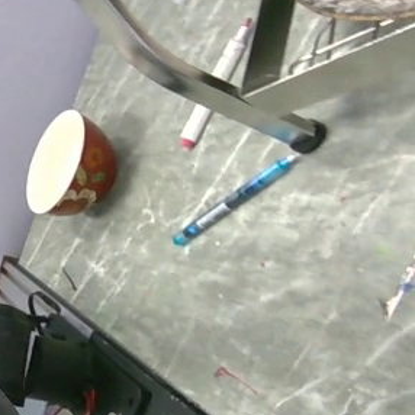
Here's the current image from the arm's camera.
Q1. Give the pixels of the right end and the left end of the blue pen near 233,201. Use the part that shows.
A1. 298,156 and 174,242

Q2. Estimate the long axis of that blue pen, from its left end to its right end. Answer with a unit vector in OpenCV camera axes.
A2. x=0.69, y=-0.52, z=-0.50

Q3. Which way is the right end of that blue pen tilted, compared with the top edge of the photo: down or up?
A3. up

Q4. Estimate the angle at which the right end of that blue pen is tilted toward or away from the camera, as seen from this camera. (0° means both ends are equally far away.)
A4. toward by 29 degrees

